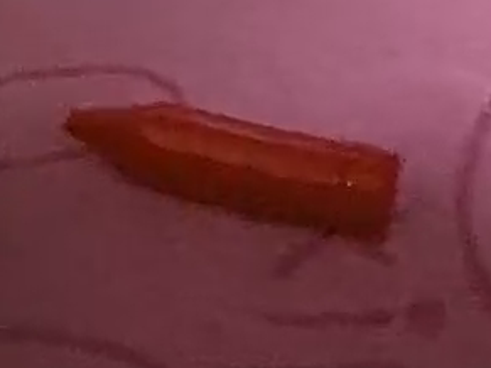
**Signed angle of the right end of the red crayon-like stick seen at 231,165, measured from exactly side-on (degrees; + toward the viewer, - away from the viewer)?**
15

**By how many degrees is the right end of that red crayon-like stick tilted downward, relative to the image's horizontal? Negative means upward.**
14

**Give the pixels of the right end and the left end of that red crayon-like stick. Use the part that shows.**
396,203 and 66,121

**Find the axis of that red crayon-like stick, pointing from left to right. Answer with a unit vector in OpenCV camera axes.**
x=0.94, y=0.24, z=-0.25

